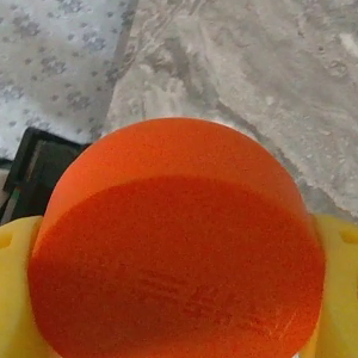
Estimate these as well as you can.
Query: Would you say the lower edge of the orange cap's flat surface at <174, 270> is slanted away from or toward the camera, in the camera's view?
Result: Away from the camera.
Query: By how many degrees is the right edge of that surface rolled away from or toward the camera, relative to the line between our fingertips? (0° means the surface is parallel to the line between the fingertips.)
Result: 0°.
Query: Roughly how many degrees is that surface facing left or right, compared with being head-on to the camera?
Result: Right by 1°.
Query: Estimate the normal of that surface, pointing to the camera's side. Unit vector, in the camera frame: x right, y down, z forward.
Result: [0.03, 0.53, -0.85]
